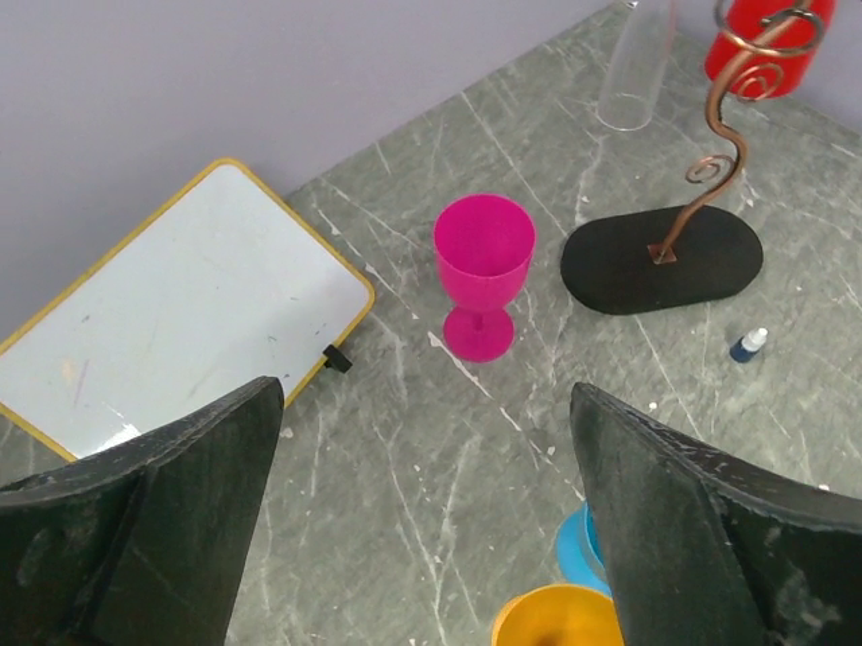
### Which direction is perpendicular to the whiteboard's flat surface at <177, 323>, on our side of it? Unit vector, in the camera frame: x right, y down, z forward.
x=0.41, y=-0.14, z=-0.90

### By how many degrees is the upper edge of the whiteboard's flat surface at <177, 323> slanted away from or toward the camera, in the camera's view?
away by 8°

